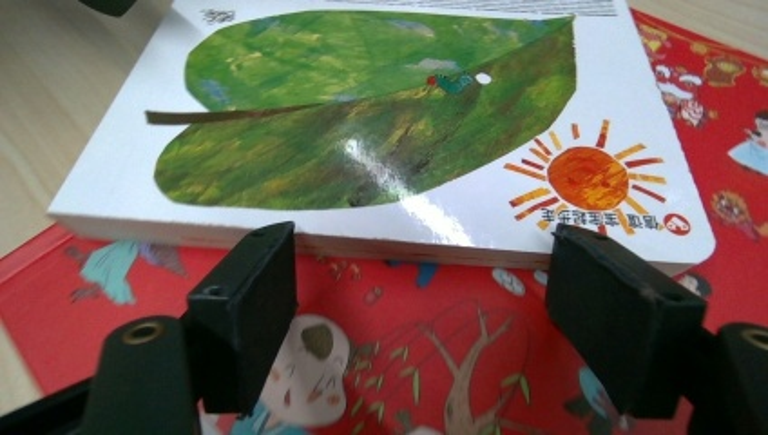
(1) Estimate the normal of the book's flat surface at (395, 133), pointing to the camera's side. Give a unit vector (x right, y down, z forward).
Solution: [-0.01, -0.48, -0.88]
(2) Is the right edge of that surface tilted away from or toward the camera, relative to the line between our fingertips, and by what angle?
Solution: 1° toward the camera
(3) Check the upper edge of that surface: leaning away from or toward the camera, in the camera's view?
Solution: away from the camera
